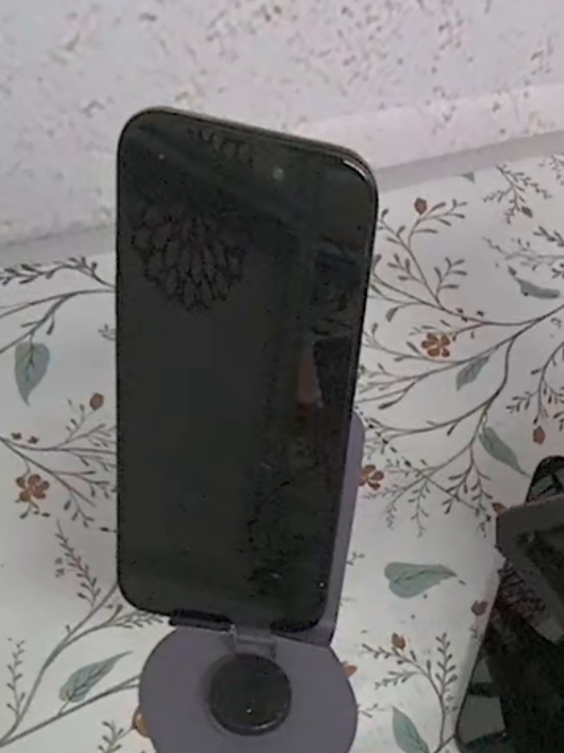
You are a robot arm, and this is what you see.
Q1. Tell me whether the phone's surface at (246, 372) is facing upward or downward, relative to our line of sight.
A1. Down

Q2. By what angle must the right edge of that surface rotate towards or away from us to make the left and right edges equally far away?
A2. Turn it 6° away from us

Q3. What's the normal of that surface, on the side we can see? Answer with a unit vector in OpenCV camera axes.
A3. x=-0.07, y=0.34, z=-0.94

